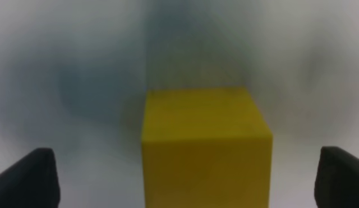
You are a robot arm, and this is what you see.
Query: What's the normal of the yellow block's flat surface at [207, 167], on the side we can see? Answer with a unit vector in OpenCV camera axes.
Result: x=0.01, y=0.35, z=-0.93
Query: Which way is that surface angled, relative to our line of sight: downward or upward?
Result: Down.
